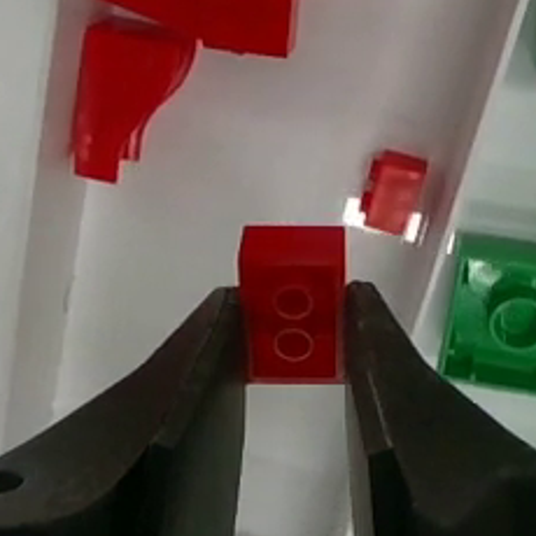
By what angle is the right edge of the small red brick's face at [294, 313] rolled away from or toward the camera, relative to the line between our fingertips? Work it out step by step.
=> Normal (right, down, forward): x=-0.07, y=0.35, z=-0.94
Line between the fingertips: x=1.00, y=-0.01, z=-0.07
Result: 0 deg
